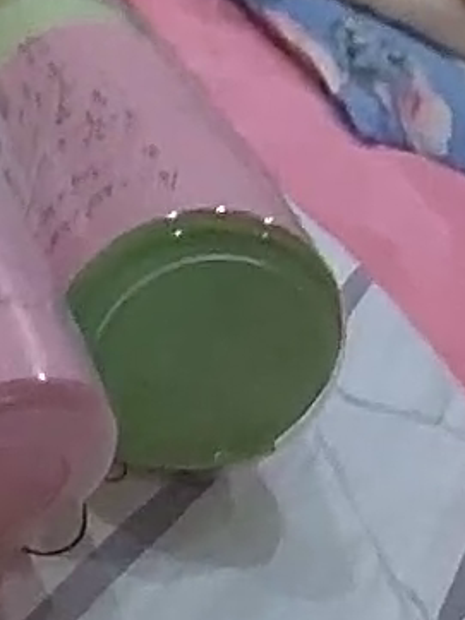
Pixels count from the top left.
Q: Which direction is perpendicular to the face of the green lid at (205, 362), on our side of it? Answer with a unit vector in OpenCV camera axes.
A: (0.37, 0.57, -0.74)
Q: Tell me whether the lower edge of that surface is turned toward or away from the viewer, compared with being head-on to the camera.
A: away from the viewer
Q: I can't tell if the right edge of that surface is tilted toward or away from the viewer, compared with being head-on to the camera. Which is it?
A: away from the viewer
